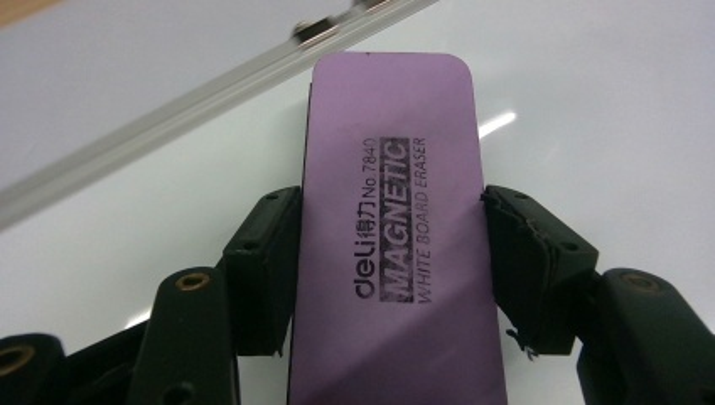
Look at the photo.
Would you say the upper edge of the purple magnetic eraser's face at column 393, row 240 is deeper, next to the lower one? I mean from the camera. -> yes
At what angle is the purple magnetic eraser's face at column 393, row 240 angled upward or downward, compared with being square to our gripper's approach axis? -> upward by 38 degrees
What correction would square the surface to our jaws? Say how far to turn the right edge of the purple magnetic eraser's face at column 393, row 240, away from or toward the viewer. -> turn it away from the viewer by 1 degree
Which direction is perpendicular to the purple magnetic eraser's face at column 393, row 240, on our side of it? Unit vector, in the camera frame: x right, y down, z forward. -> [-0.01, -0.35, -0.94]
